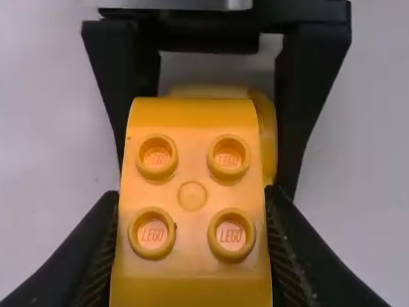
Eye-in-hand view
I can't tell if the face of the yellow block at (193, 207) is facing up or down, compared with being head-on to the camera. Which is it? up
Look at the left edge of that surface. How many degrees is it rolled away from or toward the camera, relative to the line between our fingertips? 2° away
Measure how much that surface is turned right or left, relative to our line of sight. 2° left
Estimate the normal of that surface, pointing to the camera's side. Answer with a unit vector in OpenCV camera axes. [-0.01, -0.36, -0.93]
